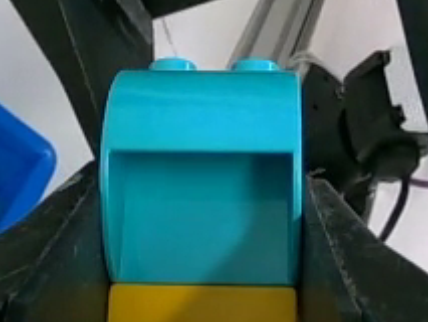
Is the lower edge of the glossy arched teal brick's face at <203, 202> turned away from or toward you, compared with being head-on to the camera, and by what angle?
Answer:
3° away from me
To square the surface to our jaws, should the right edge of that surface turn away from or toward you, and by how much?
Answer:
Turn it 2° away from me
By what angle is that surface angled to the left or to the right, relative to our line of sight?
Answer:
5° to the left
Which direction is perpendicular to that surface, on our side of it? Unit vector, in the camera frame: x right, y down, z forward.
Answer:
[-0.07, 0.00, -1.00]
